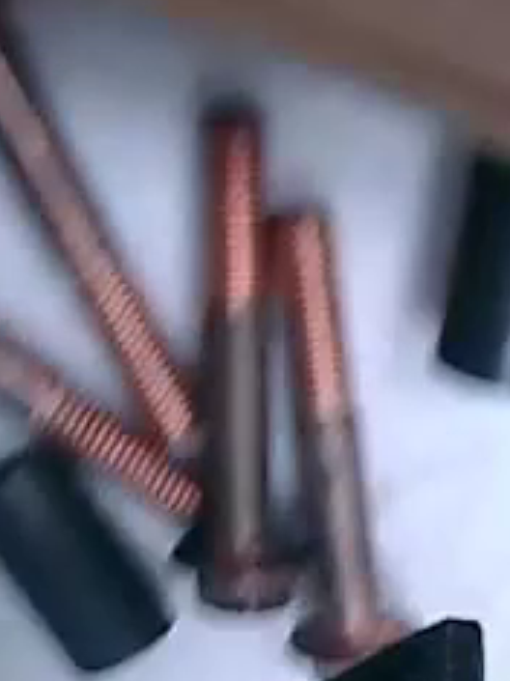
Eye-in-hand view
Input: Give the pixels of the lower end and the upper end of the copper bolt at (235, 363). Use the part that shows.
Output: (233, 611) and (236, 109)
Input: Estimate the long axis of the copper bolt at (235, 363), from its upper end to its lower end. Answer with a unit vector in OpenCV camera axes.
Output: x=-0.02, y=0.98, z=0.19
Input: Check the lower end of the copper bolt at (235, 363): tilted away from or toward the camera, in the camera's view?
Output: Away.
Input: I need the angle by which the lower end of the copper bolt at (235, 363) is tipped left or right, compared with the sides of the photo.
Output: 0°.
